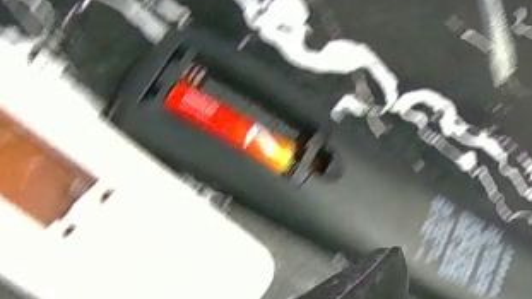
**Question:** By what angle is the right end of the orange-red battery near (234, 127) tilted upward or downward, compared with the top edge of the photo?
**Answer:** downward by 30 degrees

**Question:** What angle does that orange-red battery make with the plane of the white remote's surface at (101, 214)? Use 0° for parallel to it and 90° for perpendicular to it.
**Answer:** 2 degrees

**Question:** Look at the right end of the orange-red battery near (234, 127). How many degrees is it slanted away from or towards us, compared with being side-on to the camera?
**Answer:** away from us by 3 degrees

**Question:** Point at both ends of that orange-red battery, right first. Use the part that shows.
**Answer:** (294, 162) and (170, 90)

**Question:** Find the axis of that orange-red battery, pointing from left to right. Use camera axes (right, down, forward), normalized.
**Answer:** x=0.85, y=0.52, z=0.11

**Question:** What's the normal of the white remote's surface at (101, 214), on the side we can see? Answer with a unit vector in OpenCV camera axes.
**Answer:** x=0.28, y=-0.21, z=-0.94

